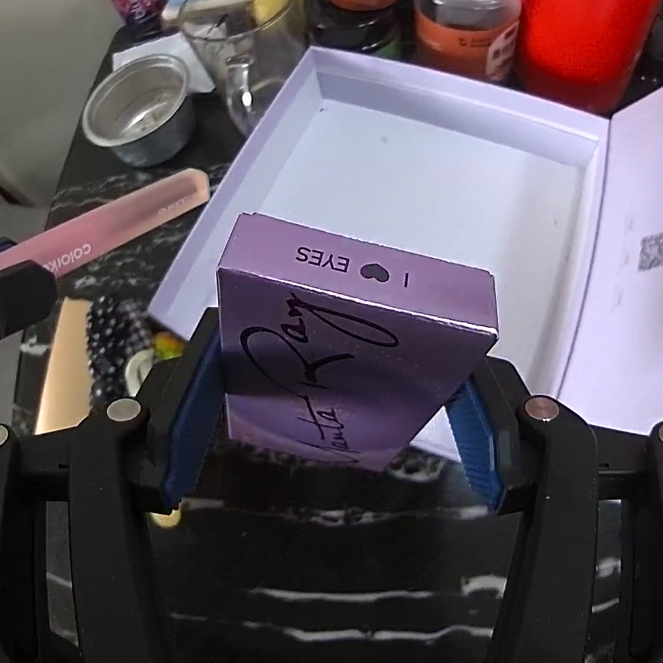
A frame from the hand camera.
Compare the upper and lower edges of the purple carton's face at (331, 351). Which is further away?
The lower edge.
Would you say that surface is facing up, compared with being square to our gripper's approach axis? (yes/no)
No.
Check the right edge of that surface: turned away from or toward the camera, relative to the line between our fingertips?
Toward the camera.
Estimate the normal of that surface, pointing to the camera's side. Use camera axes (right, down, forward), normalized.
[-0.23, 0.77, -0.60]
